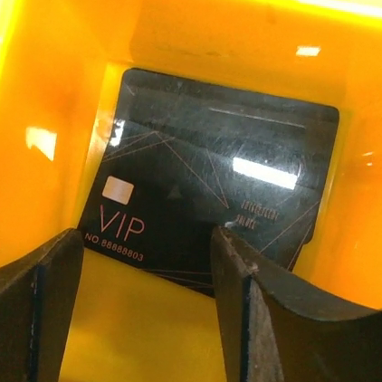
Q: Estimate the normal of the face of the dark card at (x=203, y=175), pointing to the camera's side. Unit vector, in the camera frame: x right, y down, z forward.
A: (-0.03, 0.02, -1.00)
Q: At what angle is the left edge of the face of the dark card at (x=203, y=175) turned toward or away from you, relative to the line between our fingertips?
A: Away by 7 deg.
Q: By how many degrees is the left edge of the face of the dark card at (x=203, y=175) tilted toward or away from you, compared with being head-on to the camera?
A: 0 deg.
